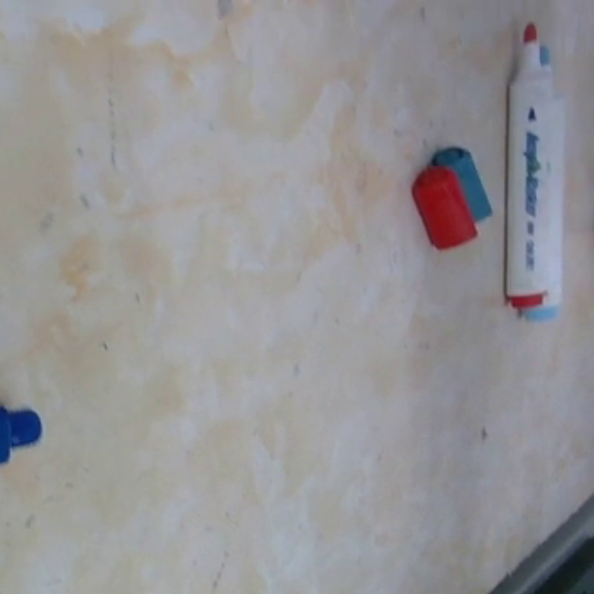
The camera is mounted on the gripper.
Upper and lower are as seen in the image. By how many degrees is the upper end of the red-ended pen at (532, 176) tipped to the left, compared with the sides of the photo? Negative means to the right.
0
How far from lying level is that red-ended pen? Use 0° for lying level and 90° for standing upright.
1 degree
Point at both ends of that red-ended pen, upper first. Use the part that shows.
(534, 22) and (532, 319)
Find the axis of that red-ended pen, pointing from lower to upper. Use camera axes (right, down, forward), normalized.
x=-0.11, y=-0.97, z=-0.23
